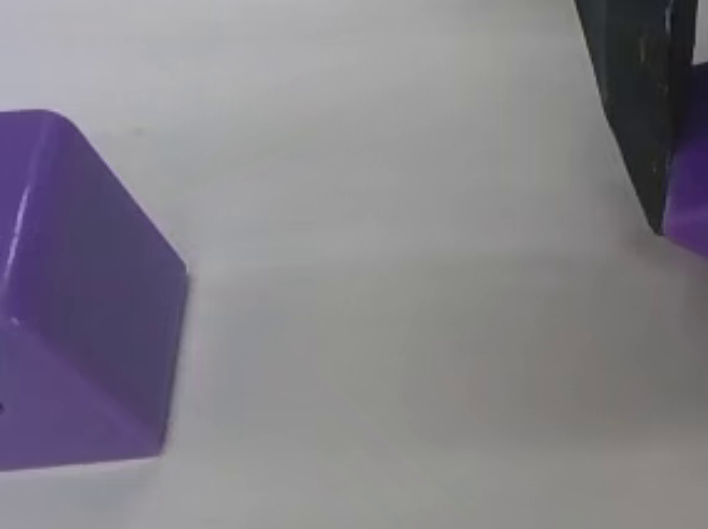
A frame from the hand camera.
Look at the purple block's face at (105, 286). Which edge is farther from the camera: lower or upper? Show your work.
Normal (right, down, forward): [0.95, -0.12, -0.29]
Result: The upper edge.
